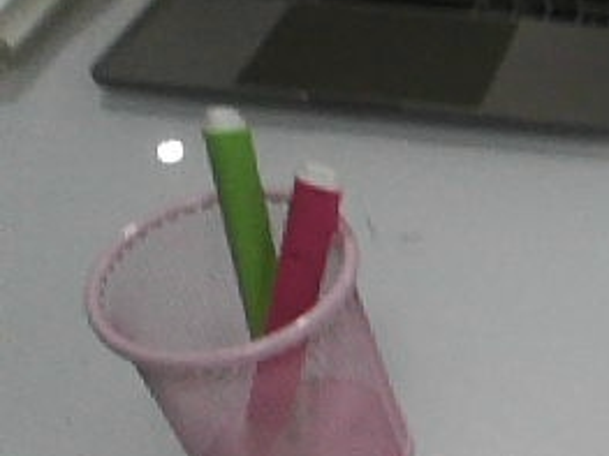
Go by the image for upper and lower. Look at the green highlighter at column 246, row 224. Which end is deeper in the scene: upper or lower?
lower
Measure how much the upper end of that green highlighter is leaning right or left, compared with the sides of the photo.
left by 10°
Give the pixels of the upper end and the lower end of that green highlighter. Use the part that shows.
column 226, row 107 and column 265, row 335
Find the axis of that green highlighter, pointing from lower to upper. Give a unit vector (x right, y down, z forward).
x=-0.10, y=-0.98, z=-0.19
